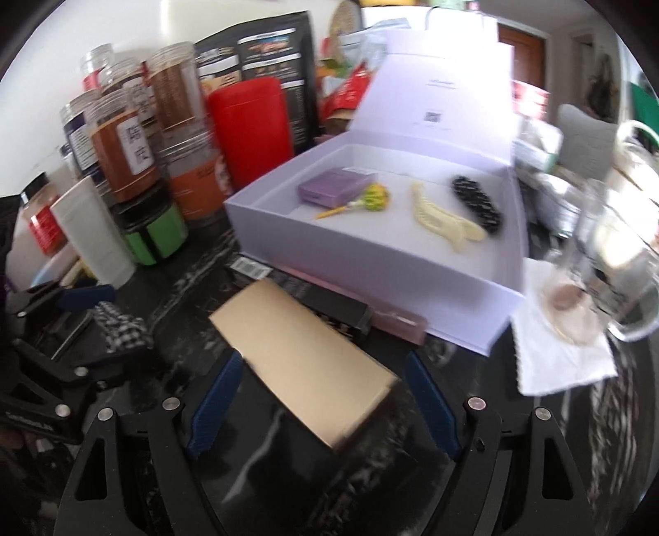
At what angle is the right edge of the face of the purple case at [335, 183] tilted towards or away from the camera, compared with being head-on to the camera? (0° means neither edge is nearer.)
3° towards
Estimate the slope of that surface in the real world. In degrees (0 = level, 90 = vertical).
5°
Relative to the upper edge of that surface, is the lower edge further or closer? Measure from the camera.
Closer
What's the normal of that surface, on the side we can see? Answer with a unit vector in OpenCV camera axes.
[-0.03, -0.73, -0.68]
